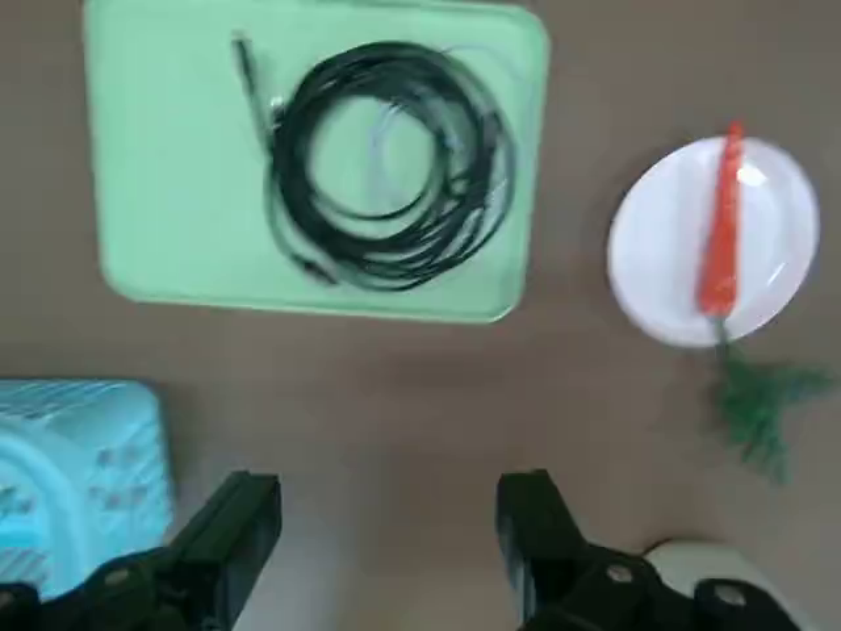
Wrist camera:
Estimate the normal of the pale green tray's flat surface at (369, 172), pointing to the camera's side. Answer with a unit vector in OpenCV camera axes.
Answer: (-0.01, 0.22, -0.98)
